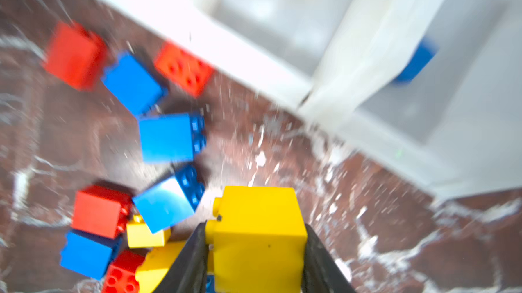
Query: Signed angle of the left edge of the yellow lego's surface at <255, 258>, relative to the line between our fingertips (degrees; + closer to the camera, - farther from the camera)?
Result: -2
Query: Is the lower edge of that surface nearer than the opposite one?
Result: no
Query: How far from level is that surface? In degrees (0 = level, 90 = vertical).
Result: 6 deg
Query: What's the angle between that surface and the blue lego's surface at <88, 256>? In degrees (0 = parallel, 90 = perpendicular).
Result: 8 deg
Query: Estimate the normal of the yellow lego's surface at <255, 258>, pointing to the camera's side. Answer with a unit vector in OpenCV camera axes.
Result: (0.02, 0.34, -0.94)
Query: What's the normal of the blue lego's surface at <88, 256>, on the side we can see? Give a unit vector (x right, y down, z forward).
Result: (0.04, 0.20, -0.98)
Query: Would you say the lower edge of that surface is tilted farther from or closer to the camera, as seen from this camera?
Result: farther
